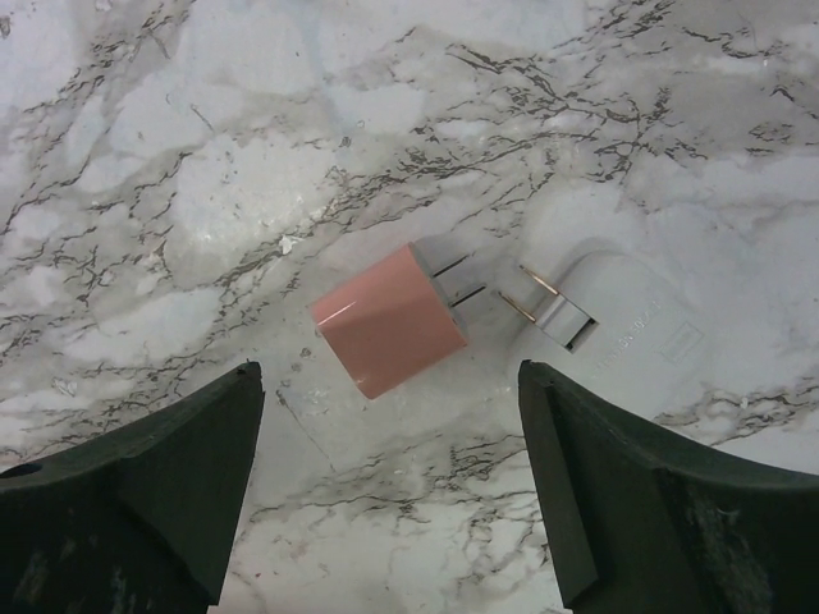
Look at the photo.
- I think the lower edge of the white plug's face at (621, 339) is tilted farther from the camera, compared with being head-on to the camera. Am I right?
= Yes.
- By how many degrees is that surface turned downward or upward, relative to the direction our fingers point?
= Up by 35 deg.
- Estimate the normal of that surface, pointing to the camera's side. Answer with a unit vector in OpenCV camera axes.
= (-0.14, 0.25, -0.96)
